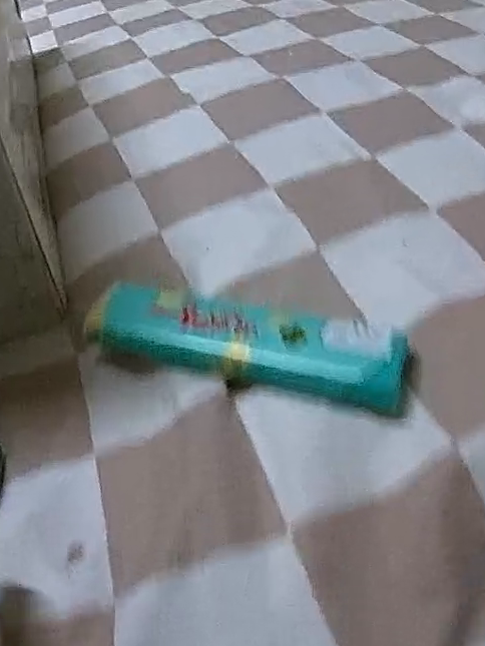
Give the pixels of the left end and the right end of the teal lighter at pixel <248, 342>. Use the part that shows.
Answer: <89, 307> and <407, 377>
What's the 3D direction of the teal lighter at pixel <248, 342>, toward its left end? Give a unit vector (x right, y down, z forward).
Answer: [-0.91, -0.19, 0.36]
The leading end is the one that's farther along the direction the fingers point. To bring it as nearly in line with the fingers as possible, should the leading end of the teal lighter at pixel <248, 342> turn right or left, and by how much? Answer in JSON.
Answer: {"turn": "right", "degrees": 67}
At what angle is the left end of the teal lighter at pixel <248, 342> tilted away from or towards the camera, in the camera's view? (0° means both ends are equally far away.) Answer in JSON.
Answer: {"direction": "away", "degrees": 22}
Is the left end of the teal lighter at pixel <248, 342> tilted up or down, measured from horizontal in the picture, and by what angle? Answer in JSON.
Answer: {"direction": "up", "degrees": 12}
